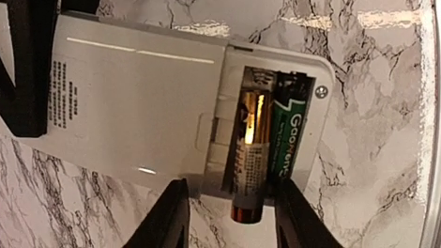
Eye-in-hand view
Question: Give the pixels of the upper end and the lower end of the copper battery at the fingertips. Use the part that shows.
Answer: <258, 69> and <246, 222>

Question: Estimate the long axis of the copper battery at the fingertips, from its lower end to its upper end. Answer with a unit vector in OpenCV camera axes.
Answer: (0.06, -0.97, -0.22)

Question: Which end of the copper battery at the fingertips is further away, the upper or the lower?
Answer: lower

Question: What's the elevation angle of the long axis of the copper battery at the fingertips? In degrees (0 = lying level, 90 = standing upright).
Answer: 7 degrees

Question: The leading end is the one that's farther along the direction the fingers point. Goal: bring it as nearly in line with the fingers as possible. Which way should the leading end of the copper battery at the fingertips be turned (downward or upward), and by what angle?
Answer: turn it down by 61 degrees

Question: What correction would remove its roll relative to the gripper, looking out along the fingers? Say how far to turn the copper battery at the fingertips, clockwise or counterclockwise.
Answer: turn it CCW by 5 degrees

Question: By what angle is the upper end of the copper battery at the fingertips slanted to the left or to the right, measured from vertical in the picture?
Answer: right by 4 degrees

